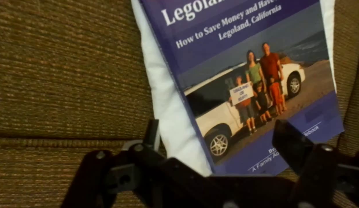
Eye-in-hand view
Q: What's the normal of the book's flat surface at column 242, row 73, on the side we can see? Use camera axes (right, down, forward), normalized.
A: (0.37, 0.19, -0.91)
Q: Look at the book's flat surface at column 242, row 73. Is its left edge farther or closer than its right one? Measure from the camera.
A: closer
